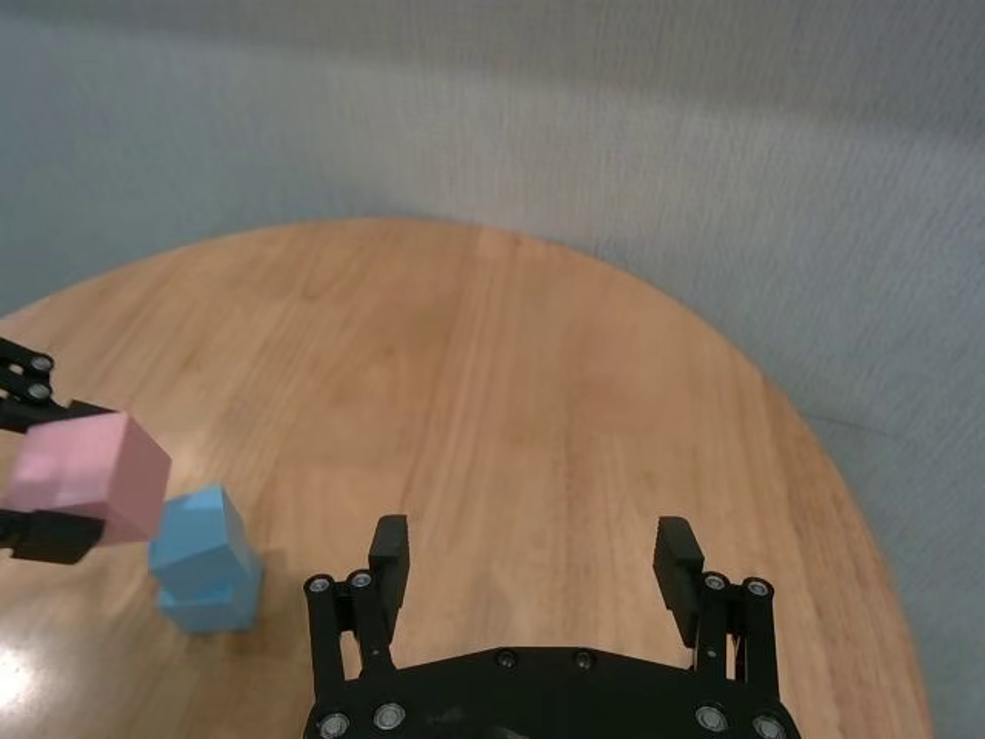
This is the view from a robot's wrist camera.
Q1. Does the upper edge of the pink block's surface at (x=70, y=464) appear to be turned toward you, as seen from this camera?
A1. Nope

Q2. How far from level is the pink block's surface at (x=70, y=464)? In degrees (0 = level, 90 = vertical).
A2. 8 degrees

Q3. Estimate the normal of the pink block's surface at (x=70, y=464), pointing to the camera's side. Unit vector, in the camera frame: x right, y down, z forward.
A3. [-0.02, -0.60, -0.80]

